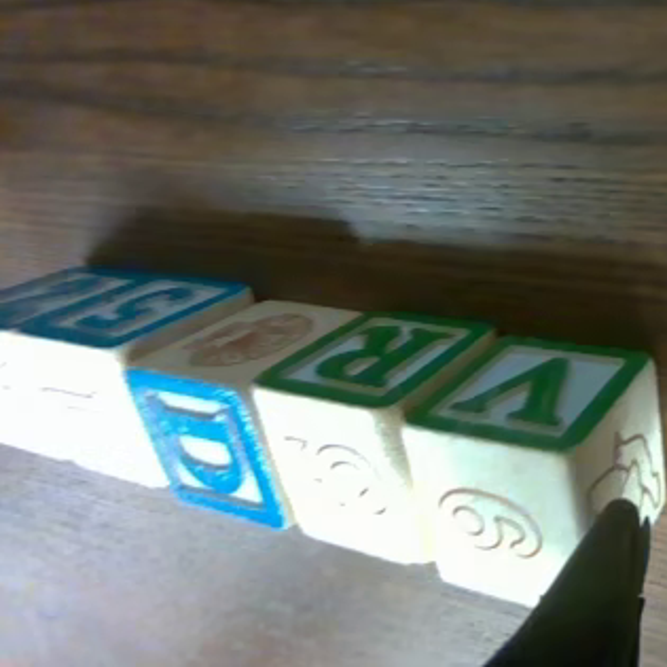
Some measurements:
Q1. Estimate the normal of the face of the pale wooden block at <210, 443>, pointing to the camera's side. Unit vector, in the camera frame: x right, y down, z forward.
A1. (-0.69, 0.41, -0.59)

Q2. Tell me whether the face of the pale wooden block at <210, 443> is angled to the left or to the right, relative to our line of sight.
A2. Left

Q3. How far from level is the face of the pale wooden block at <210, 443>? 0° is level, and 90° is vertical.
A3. 0°

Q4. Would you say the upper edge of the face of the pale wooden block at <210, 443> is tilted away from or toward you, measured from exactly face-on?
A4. Toward

